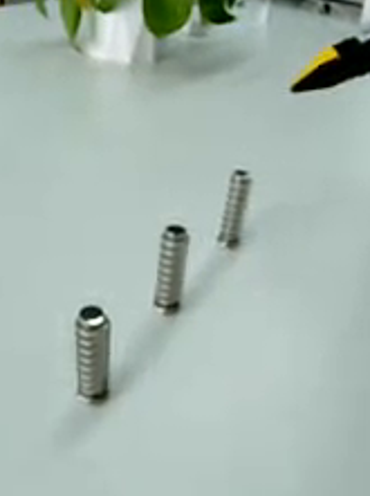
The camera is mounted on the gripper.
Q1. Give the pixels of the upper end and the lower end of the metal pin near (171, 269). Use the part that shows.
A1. (177, 225) and (166, 313)

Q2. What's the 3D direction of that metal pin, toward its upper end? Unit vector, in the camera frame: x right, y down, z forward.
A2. (0.11, -0.80, -0.59)

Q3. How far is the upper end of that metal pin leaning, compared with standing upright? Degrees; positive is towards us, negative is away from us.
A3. 0

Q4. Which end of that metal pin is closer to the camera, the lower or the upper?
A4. The upper end.

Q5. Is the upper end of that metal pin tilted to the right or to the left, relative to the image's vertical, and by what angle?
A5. 7 degrees to the right.

